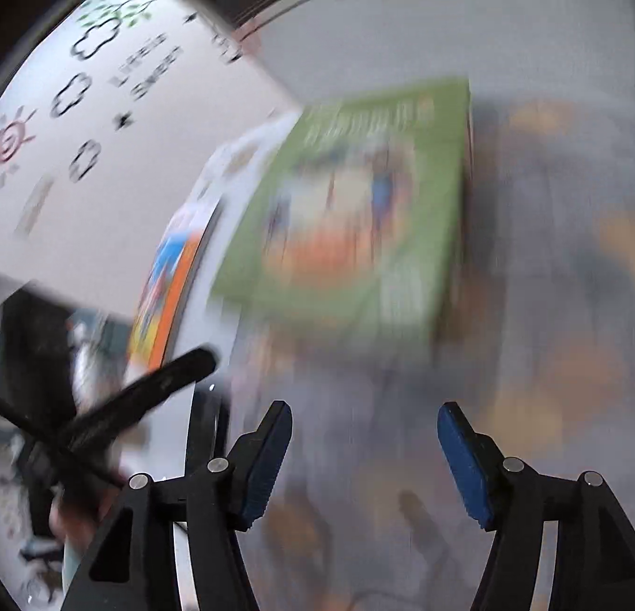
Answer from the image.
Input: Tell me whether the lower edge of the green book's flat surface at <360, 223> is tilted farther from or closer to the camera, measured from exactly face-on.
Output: closer
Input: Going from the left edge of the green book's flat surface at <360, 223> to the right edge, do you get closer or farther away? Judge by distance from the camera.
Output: closer
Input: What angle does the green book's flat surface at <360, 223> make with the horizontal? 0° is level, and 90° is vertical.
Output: 7 degrees
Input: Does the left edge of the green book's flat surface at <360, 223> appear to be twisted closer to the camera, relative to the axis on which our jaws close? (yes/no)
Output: no
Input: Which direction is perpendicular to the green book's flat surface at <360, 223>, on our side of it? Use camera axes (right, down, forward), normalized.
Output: (-0.49, -0.32, -0.81)
